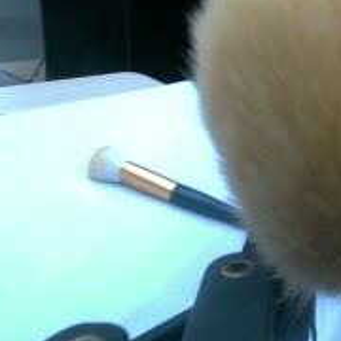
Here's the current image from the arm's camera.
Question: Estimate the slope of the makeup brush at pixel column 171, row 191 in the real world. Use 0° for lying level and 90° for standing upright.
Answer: 4 deg

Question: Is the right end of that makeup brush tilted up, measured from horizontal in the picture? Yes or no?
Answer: no

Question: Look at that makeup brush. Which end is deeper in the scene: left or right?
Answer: the left end

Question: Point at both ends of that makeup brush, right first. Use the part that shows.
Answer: column 244, row 220 and column 91, row 158

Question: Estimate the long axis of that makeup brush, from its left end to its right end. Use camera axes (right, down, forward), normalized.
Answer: x=0.88, y=0.38, z=-0.30

